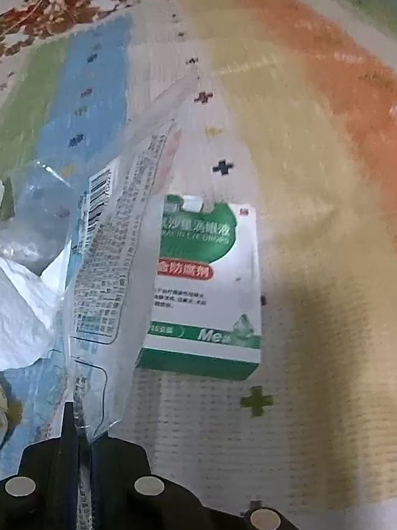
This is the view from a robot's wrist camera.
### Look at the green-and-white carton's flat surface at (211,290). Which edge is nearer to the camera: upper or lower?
lower

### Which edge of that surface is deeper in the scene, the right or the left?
right

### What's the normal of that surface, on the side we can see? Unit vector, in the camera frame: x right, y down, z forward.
[0.12, -0.57, -0.81]

